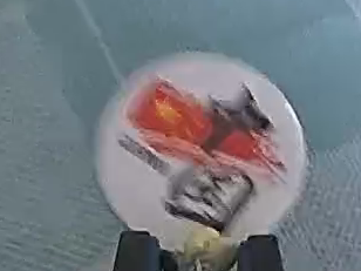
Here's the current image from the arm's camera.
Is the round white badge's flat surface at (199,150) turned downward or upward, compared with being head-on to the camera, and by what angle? Upward by 18 degrees.
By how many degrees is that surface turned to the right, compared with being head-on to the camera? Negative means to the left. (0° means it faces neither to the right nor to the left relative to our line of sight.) 3
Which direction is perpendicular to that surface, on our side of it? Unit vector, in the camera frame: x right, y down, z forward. (0.03, -0.33, -0.94)
